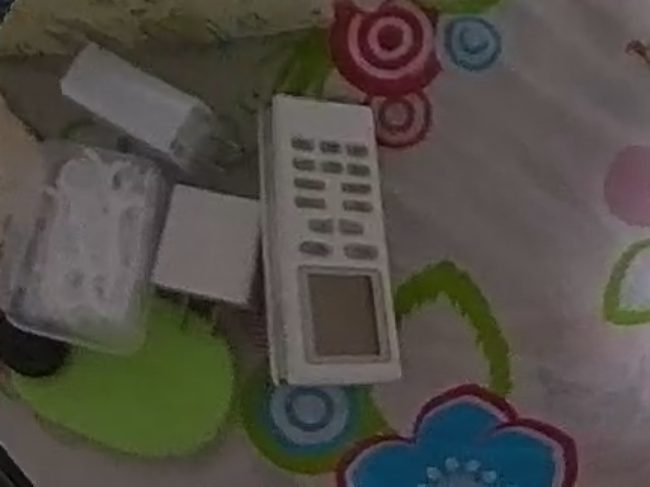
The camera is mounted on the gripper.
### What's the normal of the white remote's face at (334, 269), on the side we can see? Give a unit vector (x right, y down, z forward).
(0.45, -0.20, -0.87)

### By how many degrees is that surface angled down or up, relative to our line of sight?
11° up

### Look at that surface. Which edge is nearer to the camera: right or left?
left

